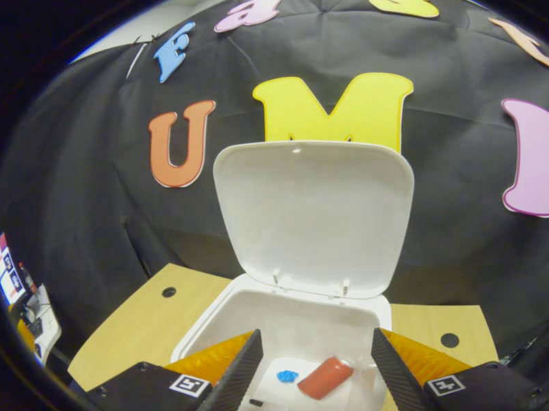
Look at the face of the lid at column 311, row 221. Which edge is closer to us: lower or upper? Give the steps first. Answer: Normal (right, down, forward): x=-0.33, y=0.37, z=-0.87
Result: The upper edge
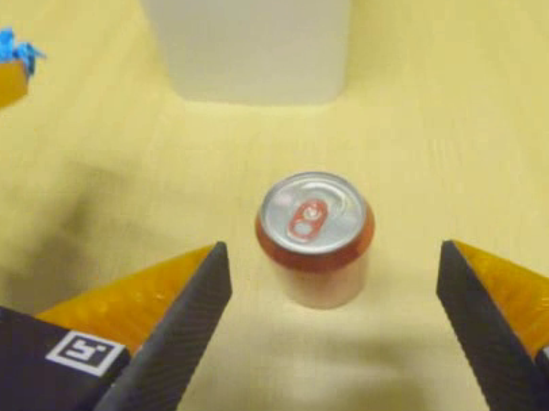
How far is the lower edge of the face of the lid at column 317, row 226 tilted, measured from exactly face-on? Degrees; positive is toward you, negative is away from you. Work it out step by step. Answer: Normal (right, down, forward): x=-0.14, y=-0.39, z=-0.91
Result: 20
